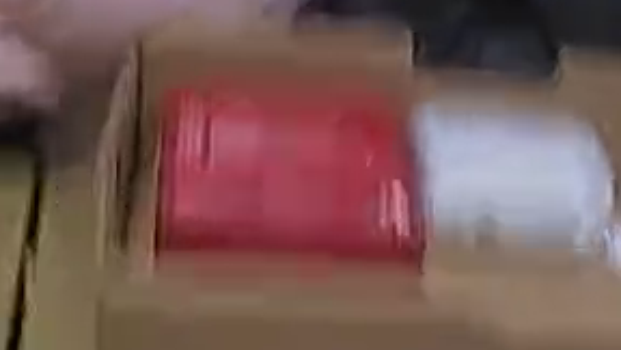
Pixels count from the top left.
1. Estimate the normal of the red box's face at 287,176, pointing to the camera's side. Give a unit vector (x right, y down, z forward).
x=0.11, y=-0.86, z=-0.50
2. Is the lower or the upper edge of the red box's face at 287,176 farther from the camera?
upper
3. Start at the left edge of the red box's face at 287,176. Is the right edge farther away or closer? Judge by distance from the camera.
farther away
